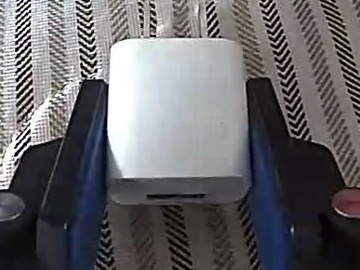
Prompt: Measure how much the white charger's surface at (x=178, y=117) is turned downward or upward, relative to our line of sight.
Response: 17° up

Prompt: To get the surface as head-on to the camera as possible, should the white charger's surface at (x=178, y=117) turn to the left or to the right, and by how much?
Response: turn it 3° left

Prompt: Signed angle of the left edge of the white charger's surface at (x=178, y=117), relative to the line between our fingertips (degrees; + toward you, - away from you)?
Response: 2

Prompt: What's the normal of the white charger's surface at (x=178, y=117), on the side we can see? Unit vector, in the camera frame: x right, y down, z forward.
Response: x=0.05, y=-0.25, z=-0.97

